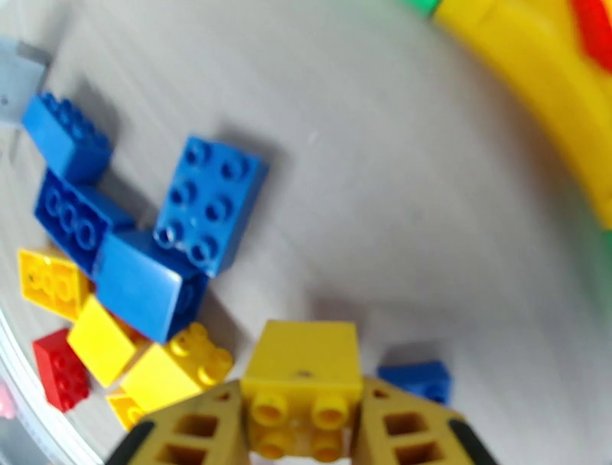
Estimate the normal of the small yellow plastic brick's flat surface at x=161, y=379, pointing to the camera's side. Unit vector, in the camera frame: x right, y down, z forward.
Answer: (-0.10, 0.07, -0.99)
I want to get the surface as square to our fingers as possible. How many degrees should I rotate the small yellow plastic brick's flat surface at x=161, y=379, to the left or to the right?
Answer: Turn it right by 6°
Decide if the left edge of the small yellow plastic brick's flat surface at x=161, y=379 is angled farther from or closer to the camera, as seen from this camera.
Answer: Farther
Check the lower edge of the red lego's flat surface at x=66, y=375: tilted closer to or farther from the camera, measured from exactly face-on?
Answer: Farther
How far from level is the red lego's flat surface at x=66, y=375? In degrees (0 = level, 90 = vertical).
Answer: 82°
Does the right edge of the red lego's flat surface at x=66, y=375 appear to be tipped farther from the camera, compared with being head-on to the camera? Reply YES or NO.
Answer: YES
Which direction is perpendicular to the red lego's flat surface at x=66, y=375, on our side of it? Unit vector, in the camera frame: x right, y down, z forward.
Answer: (0.96, 0.17, -0.23)
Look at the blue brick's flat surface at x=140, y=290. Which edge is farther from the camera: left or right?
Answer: Left
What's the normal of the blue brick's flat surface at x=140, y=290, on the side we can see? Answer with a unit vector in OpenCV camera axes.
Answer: (-0.10, 0.06, -0.99)
